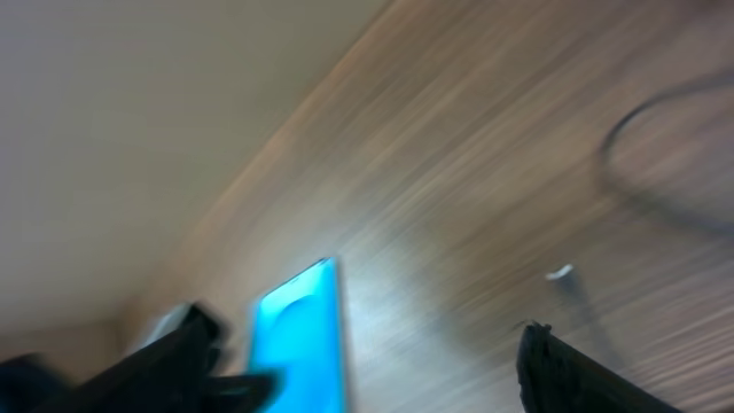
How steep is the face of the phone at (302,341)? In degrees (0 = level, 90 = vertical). 37°
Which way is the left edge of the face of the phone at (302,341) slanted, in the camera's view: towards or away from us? away from us
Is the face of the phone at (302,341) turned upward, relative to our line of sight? yep
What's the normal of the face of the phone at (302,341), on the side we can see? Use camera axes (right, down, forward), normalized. (-0.55, -0.63, -0.55)
